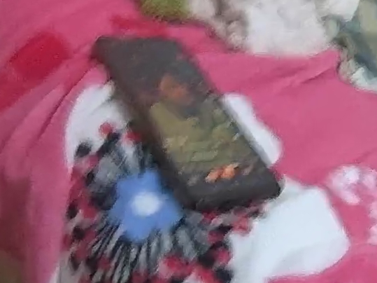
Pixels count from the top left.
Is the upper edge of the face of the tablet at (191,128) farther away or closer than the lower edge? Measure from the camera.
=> Farther away.
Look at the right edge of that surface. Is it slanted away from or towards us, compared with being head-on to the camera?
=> Away.
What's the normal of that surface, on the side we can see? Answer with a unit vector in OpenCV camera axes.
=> [0.39, -0.71, -0.58]
